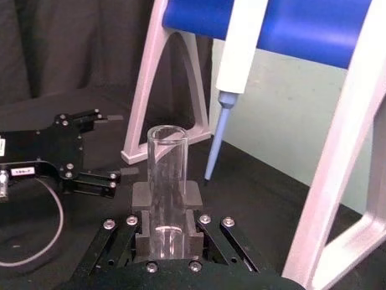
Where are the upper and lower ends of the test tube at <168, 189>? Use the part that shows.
<168, 125> and <167, 259>

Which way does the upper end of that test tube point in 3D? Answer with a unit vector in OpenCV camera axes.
[0.03, -0.94, -0.35]

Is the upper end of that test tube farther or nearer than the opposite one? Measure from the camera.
Nearer

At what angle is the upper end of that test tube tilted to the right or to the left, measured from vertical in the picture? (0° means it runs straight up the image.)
0°

